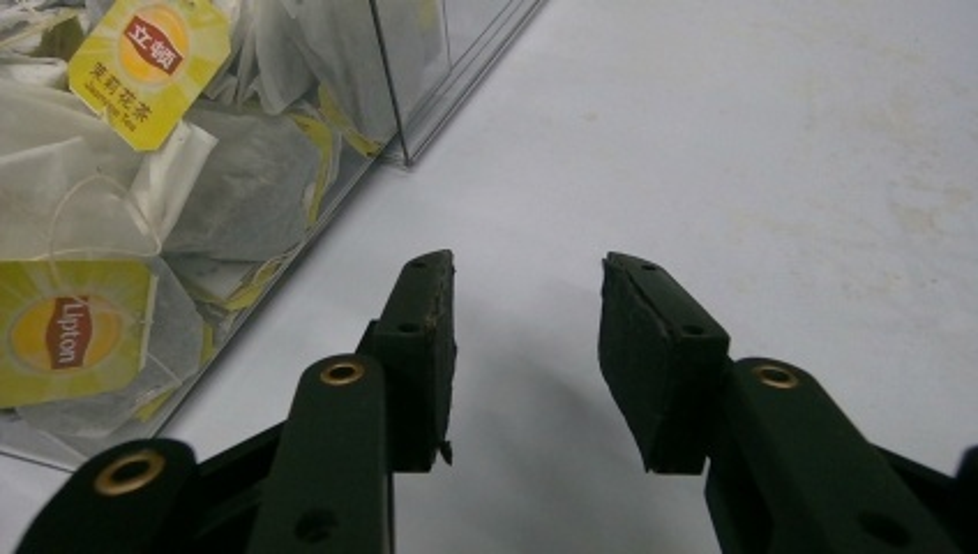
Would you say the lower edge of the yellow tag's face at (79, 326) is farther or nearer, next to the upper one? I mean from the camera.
farther
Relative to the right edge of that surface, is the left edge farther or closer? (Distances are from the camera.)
closer
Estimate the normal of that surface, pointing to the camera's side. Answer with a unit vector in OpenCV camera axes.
[0.76, 0.38, -0.52]
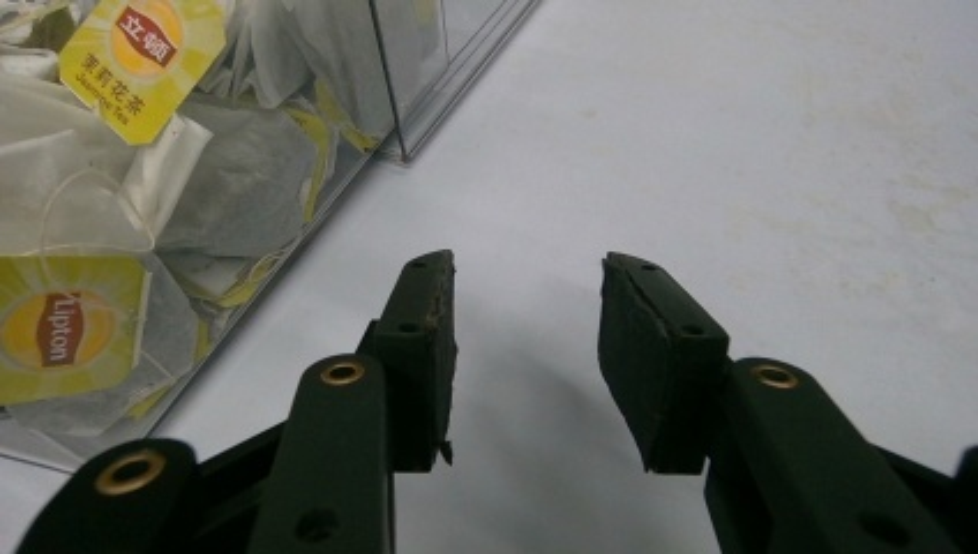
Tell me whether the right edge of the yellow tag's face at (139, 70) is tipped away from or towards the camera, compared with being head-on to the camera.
towards the camera
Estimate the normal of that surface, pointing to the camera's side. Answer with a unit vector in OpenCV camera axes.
[-0.13, 0.01, -0.99]
